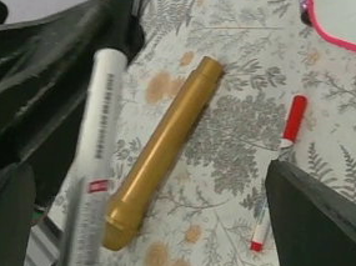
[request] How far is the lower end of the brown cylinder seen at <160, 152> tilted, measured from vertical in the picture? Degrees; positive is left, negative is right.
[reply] 30
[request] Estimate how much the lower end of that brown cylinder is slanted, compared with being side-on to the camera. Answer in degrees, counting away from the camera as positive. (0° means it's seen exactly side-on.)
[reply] 3
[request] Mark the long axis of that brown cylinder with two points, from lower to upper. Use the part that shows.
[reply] <106, 247> and <214, 59>
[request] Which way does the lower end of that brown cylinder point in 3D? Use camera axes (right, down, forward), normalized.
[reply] [-0.50, 0.87, 0.00]
